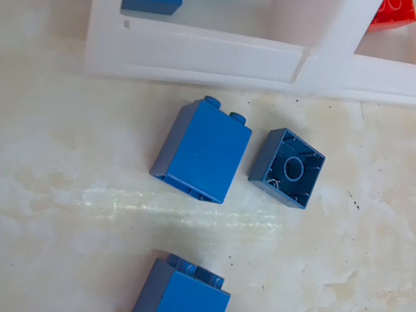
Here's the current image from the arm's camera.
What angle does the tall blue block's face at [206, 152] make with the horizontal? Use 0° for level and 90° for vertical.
0°
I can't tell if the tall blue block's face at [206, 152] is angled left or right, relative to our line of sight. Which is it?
Right
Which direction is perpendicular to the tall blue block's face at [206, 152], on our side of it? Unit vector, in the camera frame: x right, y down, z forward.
(0.34, -0.03, -0.94)
